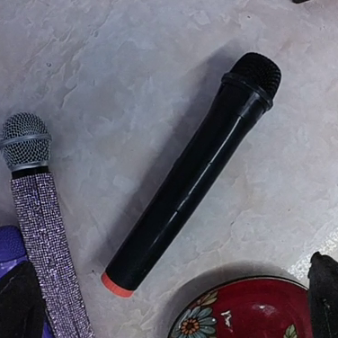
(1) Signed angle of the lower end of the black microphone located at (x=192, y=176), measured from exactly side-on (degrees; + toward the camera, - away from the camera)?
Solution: -6
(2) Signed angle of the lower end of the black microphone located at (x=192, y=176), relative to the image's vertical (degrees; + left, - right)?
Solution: 34
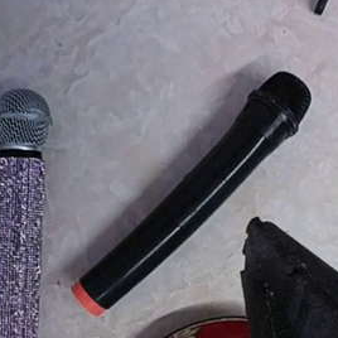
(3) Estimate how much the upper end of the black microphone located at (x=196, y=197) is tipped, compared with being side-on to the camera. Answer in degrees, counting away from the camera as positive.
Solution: 4
